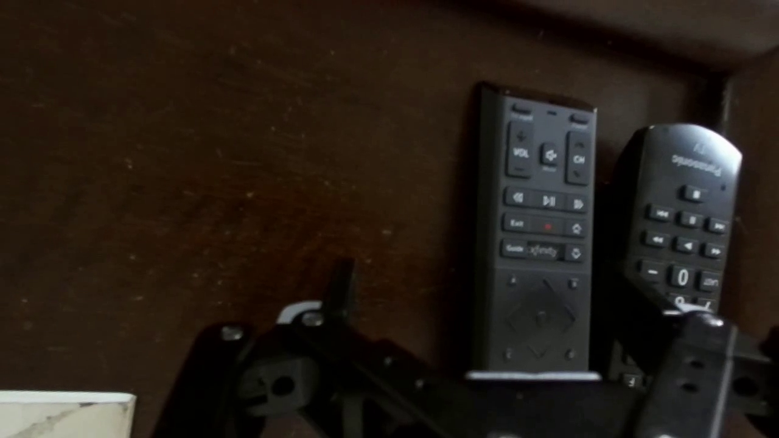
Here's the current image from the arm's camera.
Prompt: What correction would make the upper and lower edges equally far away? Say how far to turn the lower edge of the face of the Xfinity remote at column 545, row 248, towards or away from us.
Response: turn it away from us by 1°

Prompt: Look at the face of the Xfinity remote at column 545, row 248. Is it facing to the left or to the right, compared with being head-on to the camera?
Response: right

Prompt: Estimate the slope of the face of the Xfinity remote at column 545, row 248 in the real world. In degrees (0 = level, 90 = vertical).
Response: 6°

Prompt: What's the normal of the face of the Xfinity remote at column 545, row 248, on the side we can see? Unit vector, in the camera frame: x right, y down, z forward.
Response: x=0.24, y=-0.07, z=-0.97

